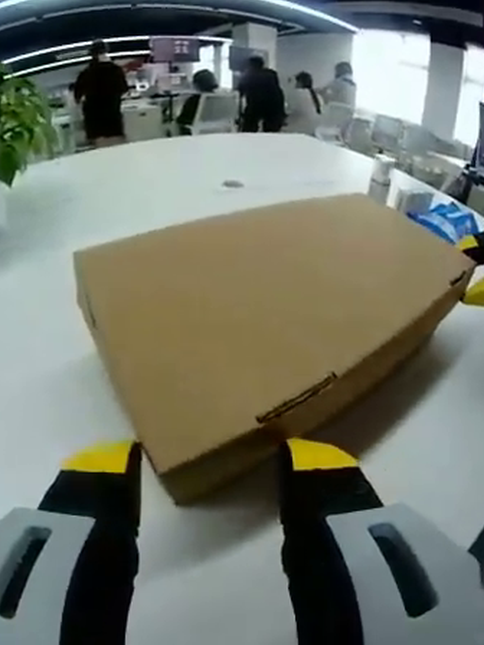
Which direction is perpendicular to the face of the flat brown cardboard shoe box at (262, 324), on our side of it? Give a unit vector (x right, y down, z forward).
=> x=0.09, y=-0.69, z=-0.72
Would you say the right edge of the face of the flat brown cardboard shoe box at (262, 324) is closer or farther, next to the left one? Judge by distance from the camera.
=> Farther
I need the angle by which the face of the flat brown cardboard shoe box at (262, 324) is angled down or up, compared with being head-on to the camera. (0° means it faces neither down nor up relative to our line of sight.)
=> 44 degrees up
